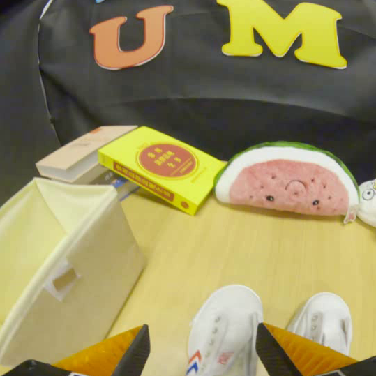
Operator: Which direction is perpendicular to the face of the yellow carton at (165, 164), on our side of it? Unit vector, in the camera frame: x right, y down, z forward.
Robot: x=0.22, y=-0.69, z=-0.69
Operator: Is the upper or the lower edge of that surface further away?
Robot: upper
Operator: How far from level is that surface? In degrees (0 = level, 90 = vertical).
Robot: 20°
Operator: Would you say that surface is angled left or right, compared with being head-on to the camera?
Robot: right
